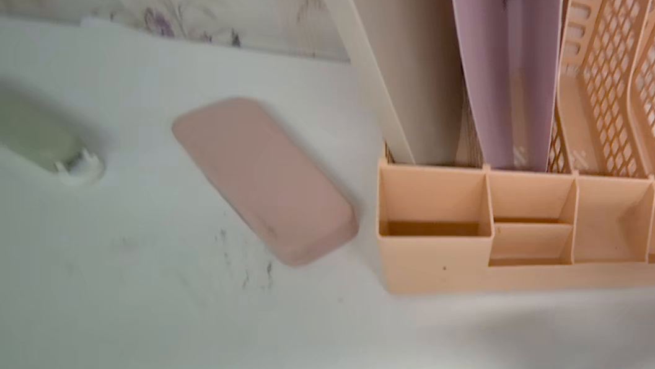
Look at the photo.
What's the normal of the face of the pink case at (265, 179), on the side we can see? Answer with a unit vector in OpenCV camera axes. [-0.16, -0.60, -0.78]
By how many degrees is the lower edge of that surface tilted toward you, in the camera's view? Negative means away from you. 38
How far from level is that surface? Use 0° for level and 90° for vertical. 2 degrees.
